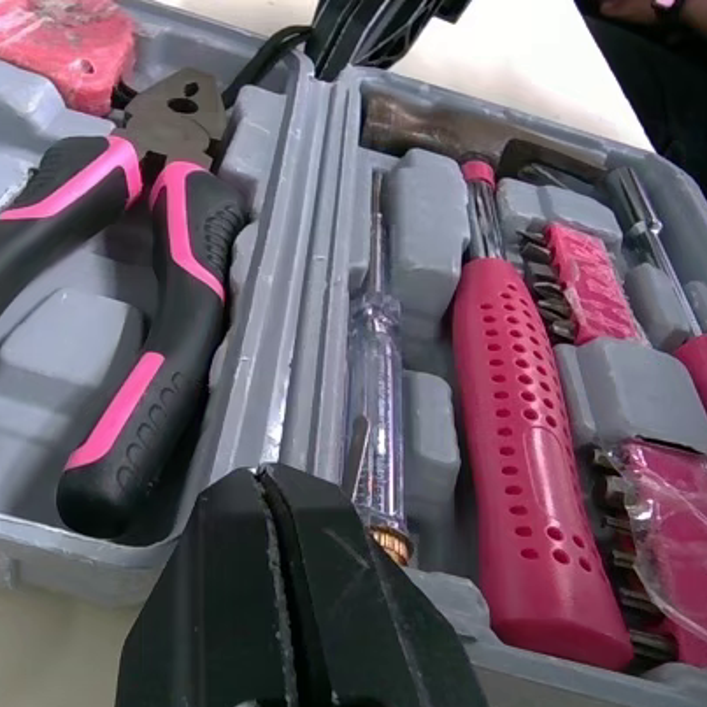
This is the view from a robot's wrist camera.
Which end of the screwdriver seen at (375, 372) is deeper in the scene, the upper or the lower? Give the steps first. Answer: Ends: upper (376, 172); lower (374, 565)
Axis, lower to upper (right, down, forward): [0.02, -0.65, 0.76]
Result: the upper end
